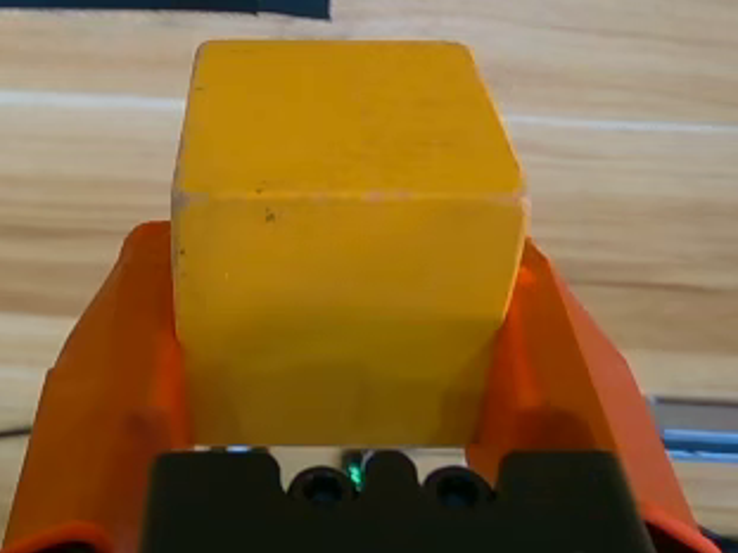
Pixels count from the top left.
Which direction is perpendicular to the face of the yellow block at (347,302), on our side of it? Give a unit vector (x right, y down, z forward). [0.08, 0.61, -0.79]
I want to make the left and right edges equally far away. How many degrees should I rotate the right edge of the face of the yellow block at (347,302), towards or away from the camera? Turn it towards the camera by 4 degrees
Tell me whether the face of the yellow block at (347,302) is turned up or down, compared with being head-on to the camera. Down
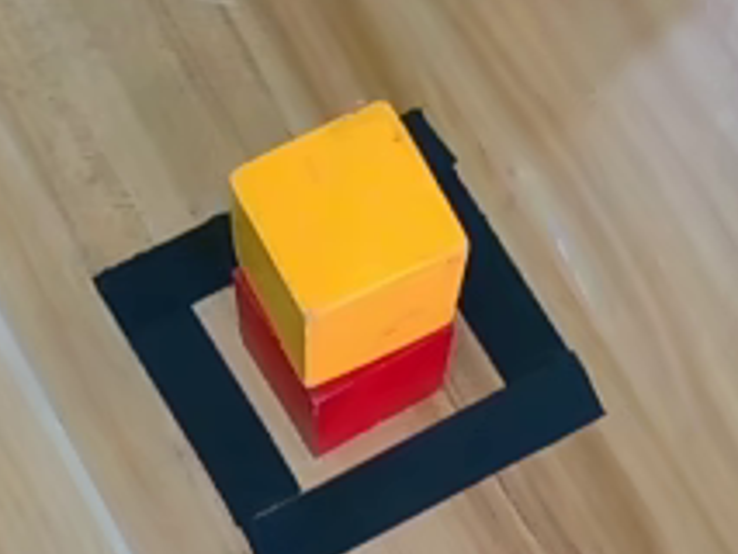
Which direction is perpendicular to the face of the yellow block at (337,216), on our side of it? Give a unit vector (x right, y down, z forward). [0.01, -0.41, -0.91]
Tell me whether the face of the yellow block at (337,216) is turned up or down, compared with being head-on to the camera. Up
